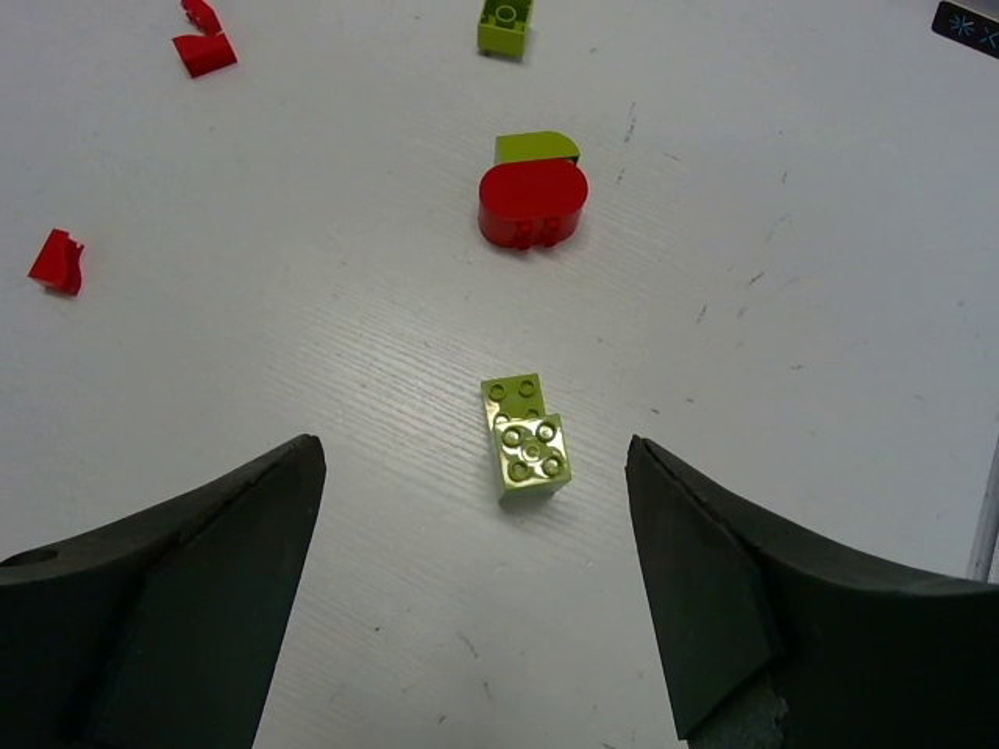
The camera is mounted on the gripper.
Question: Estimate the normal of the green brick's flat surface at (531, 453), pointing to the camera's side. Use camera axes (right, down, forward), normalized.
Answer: x=0.10, y=-0.33, z=-0.94

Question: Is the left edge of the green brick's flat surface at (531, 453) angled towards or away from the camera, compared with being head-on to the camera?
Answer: towards the camera

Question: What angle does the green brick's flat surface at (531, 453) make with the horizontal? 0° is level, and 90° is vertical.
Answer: 3 degrees

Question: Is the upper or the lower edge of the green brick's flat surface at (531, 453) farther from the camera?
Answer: the upper edge

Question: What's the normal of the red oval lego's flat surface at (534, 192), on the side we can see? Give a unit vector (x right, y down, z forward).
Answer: x=0.06, y=-0.26, z=-0.96

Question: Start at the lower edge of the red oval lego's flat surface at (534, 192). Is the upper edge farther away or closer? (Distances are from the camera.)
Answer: farther away

